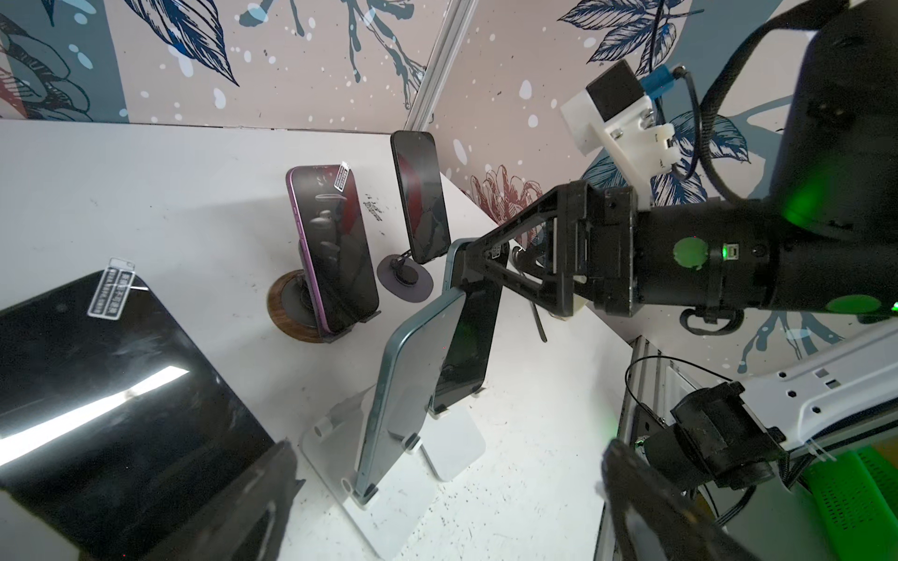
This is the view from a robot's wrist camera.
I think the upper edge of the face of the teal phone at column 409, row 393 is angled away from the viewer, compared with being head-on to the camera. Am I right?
nope
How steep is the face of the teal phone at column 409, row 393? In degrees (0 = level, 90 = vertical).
76 degrees
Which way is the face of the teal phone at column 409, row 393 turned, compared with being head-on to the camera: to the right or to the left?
to the right
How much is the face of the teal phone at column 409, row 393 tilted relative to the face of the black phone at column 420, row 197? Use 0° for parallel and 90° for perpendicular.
32 degrees
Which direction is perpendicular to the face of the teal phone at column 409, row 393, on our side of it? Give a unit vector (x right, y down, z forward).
[0.80, 0.49, -0.35]
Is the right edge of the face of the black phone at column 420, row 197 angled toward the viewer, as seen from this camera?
nope
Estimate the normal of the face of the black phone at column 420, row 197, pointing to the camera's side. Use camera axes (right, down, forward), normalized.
[0.76, 0.03, -0.65]
